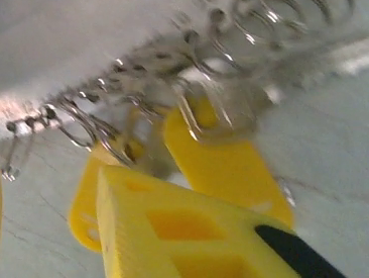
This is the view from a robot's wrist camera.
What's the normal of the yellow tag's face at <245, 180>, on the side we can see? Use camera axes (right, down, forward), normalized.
[0.18, -0.37, -0.91]
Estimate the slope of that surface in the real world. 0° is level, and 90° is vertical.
49°.
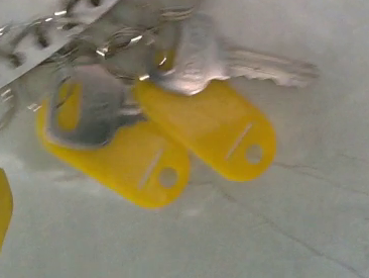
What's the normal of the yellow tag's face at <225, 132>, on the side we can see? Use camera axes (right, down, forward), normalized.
[0.17, 0.34, -0.93]
